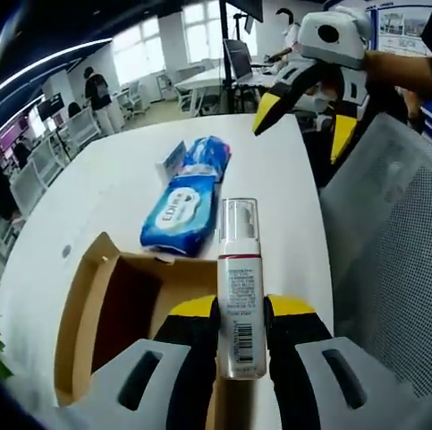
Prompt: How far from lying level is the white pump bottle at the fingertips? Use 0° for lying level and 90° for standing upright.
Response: 15 degrees.

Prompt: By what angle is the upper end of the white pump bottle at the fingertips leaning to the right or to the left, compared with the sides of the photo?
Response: Left by 1 degree.

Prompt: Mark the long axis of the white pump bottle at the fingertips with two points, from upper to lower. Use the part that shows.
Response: (239, 198) and (243, 380)

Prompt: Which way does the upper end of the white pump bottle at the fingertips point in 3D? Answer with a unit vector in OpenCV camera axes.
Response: x=0.04, y=-0.90, z=0.43

